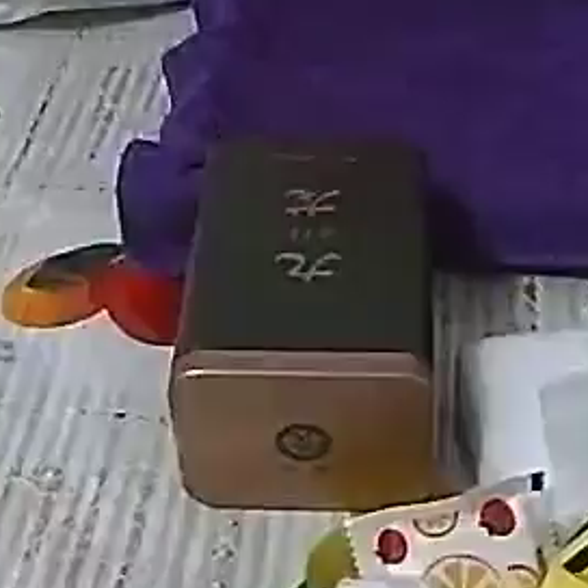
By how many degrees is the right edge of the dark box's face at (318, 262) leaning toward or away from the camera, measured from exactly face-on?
Toward by 3°
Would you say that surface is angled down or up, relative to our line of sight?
Up
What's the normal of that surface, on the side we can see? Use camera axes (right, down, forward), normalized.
(-0.04, -0.73, -0.68)
